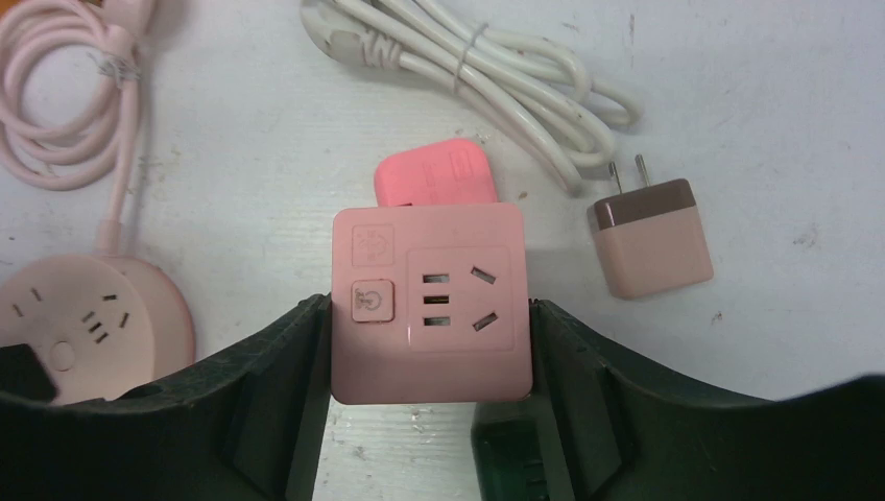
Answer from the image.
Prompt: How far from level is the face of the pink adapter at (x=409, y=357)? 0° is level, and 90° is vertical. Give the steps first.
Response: Normal (right, down, forward): x=-0.04, y=-0.20, z=-0.98
Up: x=-0.12, y=-0.07, z=-0.99
Result: 8 degrees.

